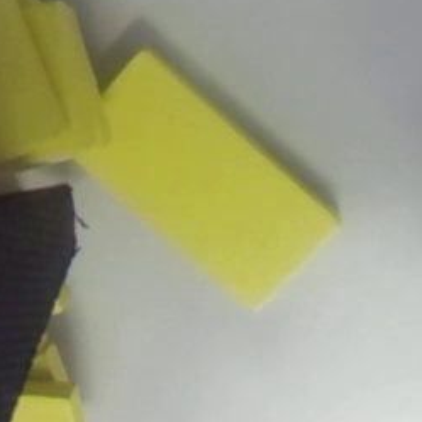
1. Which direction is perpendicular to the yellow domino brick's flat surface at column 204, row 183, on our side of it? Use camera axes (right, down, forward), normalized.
[-0.09, 0.28, -0.96]
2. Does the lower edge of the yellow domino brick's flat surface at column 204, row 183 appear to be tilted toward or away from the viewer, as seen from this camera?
away from the viewer
